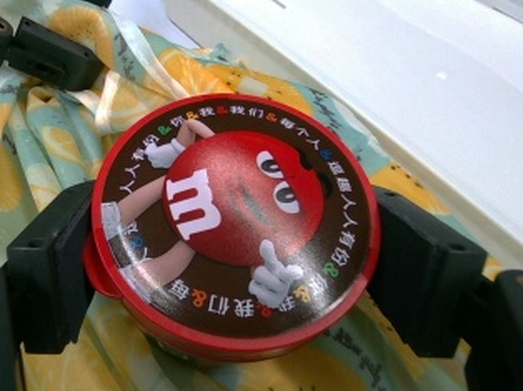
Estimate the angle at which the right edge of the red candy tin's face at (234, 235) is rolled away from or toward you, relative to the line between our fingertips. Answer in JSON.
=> {"direction": "none", "degrees": 0}
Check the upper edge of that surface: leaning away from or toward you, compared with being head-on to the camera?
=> Away.
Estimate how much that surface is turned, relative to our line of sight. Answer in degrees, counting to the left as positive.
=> -7
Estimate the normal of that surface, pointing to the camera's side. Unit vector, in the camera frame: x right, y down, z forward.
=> [0.18, -0.43, -0.89]
